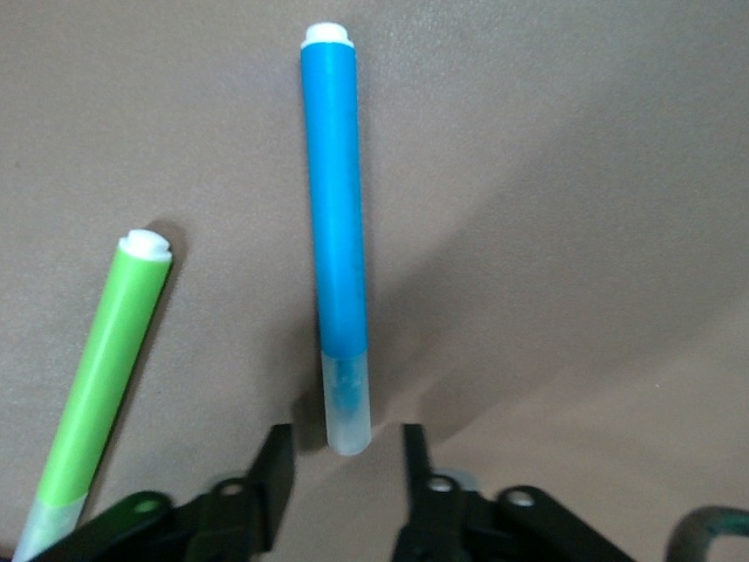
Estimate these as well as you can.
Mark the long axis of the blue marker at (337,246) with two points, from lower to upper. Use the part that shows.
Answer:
(350,454) and (324,22)
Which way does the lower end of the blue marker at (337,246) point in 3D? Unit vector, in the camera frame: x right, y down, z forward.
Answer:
[0.04, 0.97, 0.23]
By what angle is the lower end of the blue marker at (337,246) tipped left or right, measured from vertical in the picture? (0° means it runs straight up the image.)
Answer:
right by 4 deg
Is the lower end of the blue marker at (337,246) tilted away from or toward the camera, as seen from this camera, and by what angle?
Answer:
away from the camera by 11 deg
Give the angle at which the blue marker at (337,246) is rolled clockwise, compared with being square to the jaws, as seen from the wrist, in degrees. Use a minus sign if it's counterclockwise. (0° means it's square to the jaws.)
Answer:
-2
